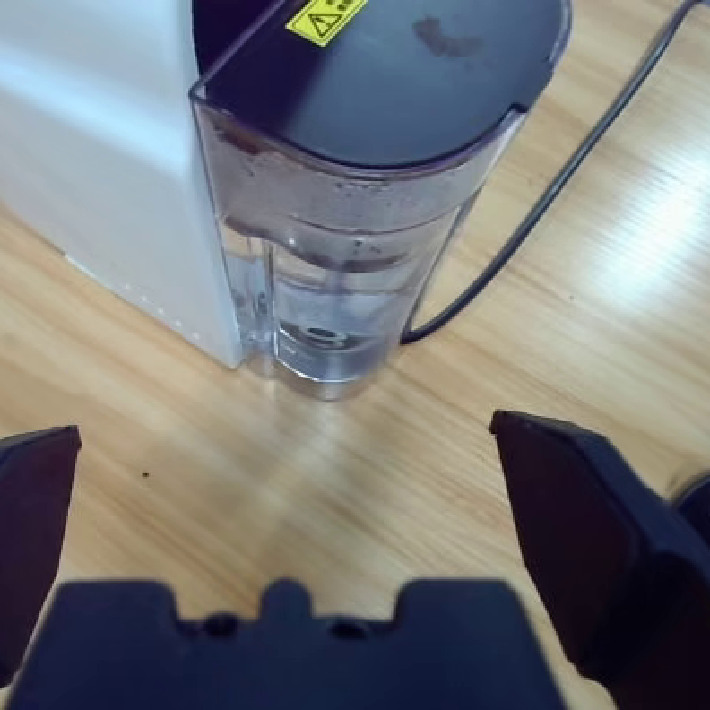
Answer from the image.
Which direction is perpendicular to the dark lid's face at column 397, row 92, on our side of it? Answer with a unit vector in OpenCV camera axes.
x=0.12, y=-0.42, z=-0.90
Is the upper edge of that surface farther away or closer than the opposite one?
farther away
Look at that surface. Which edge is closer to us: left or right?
left
